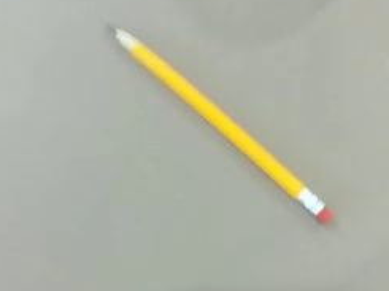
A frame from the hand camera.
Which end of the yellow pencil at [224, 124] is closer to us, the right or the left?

Right

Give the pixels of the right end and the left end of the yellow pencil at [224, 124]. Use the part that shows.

[329, 221] and [114, 31]

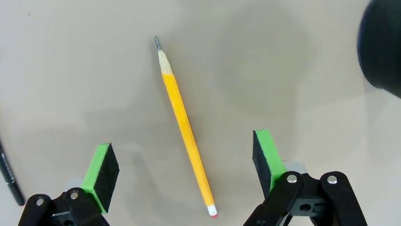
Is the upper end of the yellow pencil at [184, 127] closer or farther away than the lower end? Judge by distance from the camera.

Closer

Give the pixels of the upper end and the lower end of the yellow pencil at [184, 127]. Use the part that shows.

[156, 36] and [214, 217]

